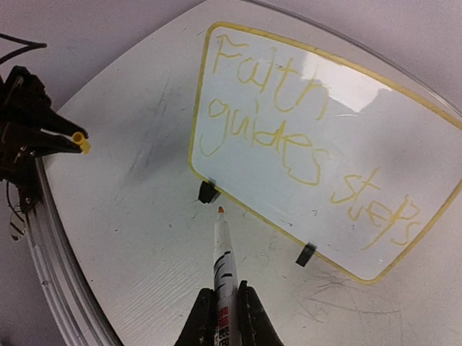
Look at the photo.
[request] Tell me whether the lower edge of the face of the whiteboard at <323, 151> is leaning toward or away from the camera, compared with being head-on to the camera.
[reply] away
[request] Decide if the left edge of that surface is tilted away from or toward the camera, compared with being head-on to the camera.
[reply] away
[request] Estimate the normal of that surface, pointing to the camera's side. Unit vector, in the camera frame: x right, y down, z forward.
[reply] [-0.58, 0.39, -0.71]
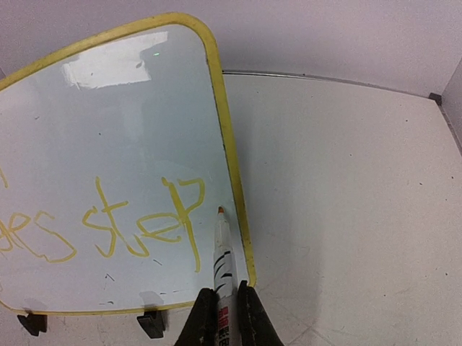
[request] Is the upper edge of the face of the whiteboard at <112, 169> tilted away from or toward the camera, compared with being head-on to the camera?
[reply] toward
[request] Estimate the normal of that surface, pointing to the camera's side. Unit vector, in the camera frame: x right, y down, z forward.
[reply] [0.14, 0.48, -0.87]
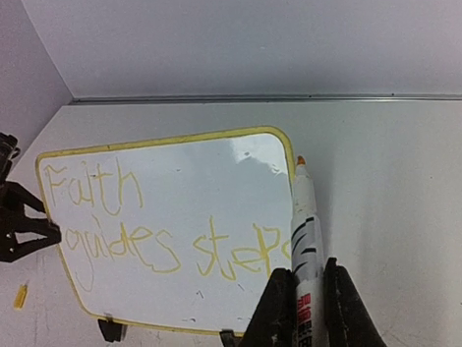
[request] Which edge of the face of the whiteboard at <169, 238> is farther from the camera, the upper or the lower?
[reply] lower
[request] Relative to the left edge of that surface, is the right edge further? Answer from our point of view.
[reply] no
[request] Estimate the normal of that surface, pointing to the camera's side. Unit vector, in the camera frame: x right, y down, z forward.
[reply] [-0.26, 0.27, -0.93]
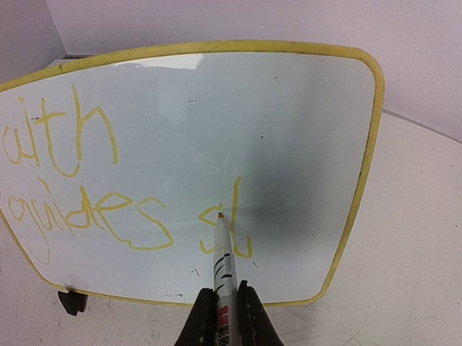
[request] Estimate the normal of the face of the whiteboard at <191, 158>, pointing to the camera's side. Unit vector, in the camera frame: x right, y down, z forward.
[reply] [-0.02, 0.47, -0.88]
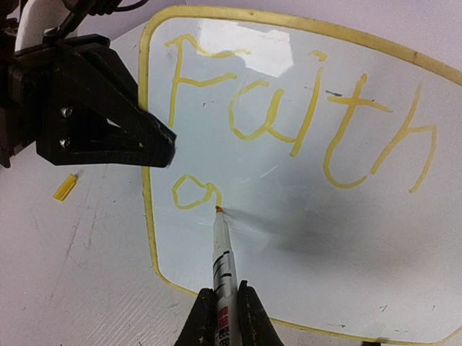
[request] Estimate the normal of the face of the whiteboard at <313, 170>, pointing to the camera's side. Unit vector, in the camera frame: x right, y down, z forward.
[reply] [-0.29, 0.47, -0.83]
